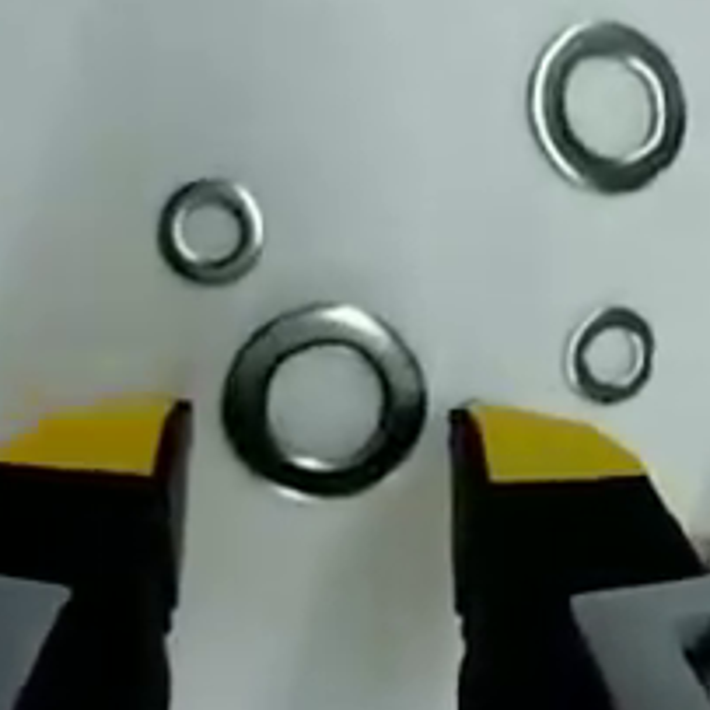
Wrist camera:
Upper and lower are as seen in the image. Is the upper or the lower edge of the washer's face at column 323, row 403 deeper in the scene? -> the lower edge
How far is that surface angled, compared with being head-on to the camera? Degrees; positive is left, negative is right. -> -4
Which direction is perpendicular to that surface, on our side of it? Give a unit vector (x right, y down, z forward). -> (0.11, 0.08, -0.99)
